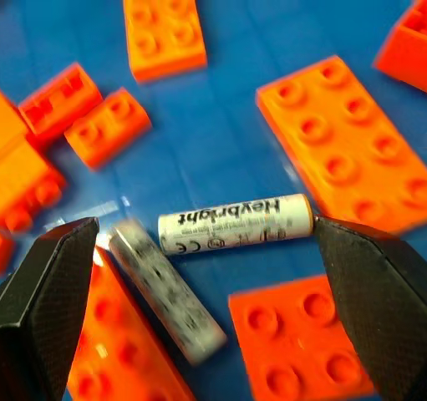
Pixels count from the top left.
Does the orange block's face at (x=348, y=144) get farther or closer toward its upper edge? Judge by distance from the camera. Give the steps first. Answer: Normal (right, down, forward): (-0.08, -0.30, -0.95)
Result: Farther.
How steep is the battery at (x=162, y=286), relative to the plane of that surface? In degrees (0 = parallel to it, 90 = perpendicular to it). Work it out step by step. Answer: Ends: upper (x=116, y=224); lower (x=212, y=354)
Axis, lower to upper (right, down, forward): (-0.65, -0.71, 0.29)
Other normal: (-0.08, -0.30, -0.95)
Result: 1°.
